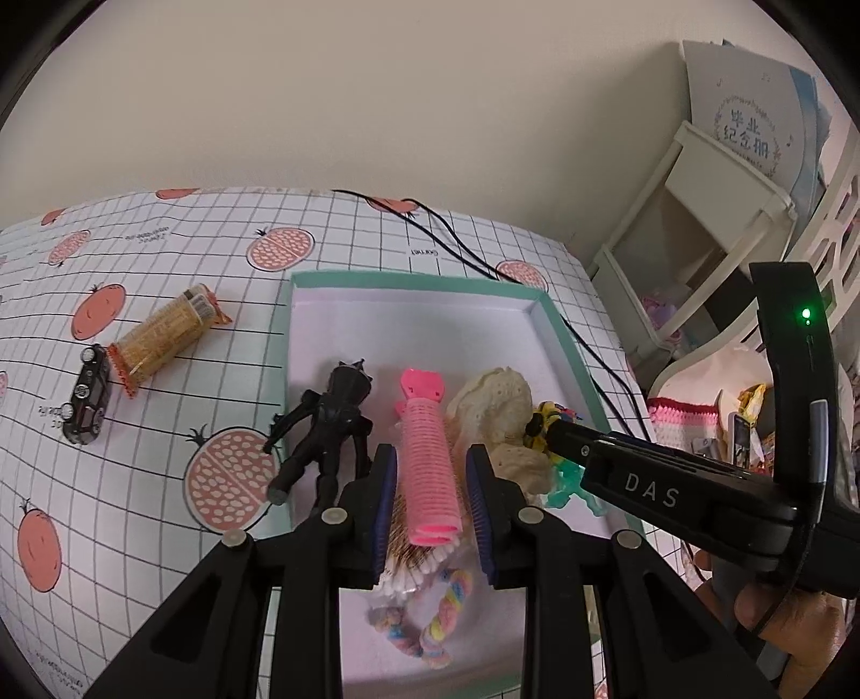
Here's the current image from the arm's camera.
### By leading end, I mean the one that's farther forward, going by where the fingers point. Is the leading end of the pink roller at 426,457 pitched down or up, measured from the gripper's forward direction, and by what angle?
Up by 21°.

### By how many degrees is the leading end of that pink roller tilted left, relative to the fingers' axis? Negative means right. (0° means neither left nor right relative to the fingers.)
5

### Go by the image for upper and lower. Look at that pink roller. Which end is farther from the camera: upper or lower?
Upper.

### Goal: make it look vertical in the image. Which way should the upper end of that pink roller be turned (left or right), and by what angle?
Turn it right by 6°.

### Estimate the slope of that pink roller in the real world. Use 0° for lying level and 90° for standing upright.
21°.

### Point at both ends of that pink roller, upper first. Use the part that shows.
417,367 and 436,546

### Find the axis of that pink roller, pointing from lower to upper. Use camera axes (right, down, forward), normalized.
x=-0.09, y=-0.54, z=0.84

